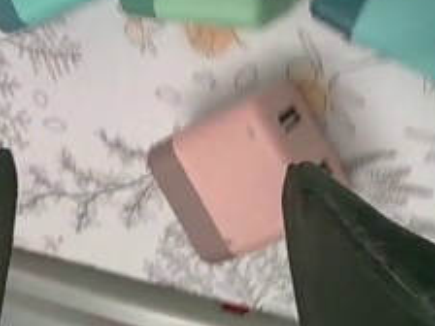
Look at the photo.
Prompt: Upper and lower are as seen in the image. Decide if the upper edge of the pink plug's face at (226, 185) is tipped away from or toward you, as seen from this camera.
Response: toward me

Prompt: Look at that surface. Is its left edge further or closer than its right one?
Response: further

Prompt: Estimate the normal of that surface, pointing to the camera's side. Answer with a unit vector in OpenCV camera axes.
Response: x=-0.44, y=0.34, z=-0.83

